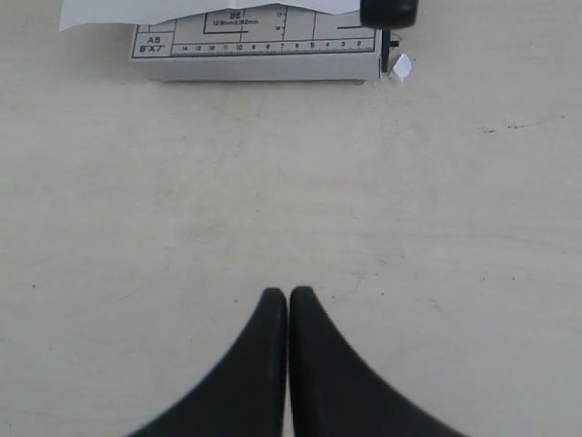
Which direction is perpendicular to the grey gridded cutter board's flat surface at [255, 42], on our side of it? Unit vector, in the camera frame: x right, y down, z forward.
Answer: x=-0.20, y=-0.17, z=-0.96
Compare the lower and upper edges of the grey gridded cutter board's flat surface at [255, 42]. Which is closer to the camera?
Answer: lower
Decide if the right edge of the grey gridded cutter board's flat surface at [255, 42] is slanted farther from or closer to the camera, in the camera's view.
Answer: closer
